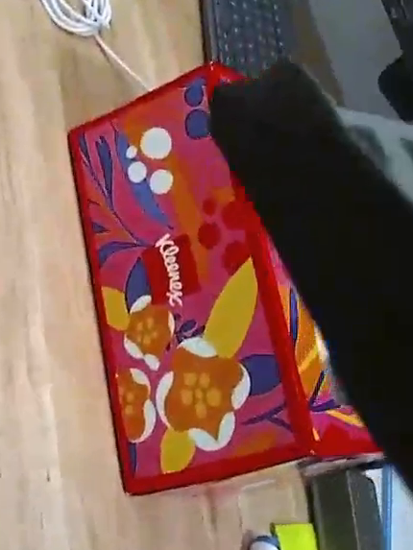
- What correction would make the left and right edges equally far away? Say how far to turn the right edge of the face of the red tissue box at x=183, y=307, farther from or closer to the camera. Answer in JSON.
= {"turn": "farther", "degrees": 32}
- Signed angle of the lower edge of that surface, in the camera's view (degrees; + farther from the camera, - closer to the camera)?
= -6
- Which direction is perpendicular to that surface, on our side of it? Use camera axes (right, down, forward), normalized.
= [-0.52, -0.11, -0.85]
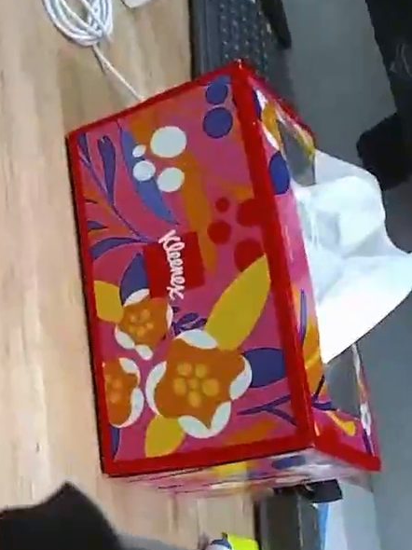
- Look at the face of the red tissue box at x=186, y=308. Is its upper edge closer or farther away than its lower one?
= farther away
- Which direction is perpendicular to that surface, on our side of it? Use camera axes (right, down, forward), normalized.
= [-0.40, -0.24, -0.88]
